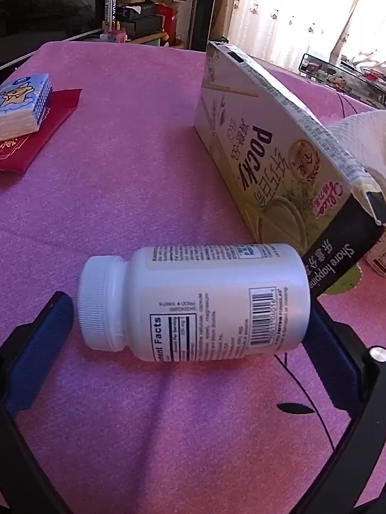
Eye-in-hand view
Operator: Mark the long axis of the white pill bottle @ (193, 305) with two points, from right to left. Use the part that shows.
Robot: (310, 298) and (77, 301)
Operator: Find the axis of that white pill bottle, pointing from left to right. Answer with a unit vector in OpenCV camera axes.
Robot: x=1.00, y=-0.02, z=0.00
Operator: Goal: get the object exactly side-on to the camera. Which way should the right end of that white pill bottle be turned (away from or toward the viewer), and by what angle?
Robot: 0°
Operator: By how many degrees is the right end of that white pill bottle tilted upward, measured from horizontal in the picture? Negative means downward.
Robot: 1
